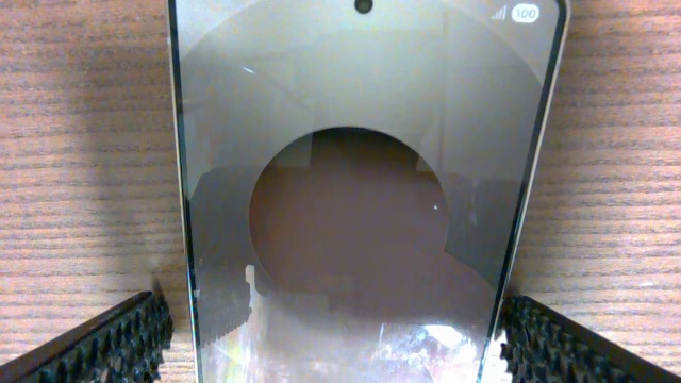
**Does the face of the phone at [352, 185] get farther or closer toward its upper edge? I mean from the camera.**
Closer.

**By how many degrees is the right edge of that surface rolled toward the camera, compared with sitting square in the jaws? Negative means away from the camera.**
0

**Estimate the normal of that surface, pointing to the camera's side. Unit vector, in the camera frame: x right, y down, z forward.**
[-0.02, 0.30, -0.95]

